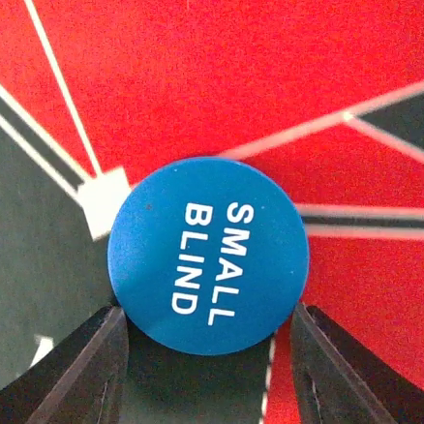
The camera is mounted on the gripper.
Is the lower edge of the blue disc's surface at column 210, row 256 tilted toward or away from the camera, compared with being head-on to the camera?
away
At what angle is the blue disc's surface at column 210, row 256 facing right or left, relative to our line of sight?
right by 2 deg
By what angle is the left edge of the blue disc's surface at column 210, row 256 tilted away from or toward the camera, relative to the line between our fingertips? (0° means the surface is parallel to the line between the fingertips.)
toward by 1 deg
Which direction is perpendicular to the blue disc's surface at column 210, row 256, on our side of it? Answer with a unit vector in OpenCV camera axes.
x=0.03, y=0.15, z=-0.99
